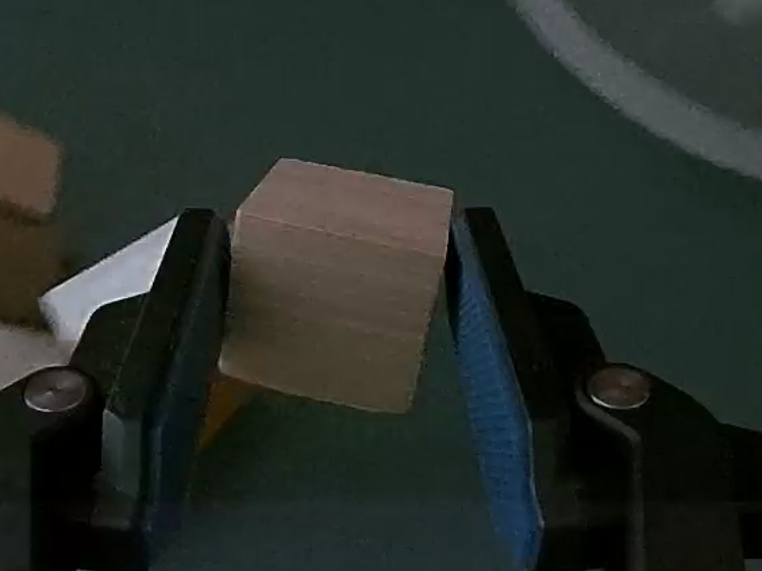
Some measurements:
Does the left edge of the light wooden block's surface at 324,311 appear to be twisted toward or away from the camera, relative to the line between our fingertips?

Away.

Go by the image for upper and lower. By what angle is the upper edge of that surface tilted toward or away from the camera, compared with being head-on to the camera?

Toward by 32 deg.

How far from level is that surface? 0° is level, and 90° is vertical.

57 deg.

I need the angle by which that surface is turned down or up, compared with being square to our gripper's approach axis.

Up by 5 deg.

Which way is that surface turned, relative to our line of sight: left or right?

Left.

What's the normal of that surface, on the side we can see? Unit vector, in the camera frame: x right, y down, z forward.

[-0.14, 0.49, -0.86]

